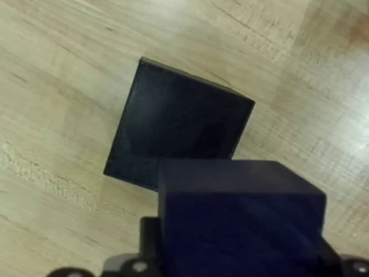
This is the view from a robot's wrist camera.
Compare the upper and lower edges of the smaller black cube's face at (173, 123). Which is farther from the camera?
the lower edge
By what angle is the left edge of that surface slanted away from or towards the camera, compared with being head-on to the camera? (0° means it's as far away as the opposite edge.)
2 degrees towards the camera
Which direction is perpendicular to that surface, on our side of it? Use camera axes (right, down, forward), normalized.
[0.06, 0.24, -0.97]
